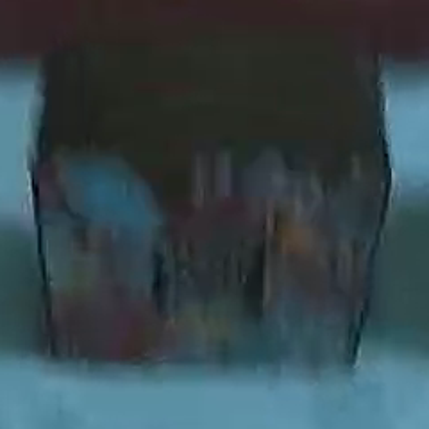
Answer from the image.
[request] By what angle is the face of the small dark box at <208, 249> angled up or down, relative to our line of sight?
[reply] 47° down
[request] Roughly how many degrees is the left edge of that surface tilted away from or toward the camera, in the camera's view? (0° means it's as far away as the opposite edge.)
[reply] 2° toward
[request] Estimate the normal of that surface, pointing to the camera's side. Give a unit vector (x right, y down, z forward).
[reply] x=0.02, y=0.71, z=-0.71
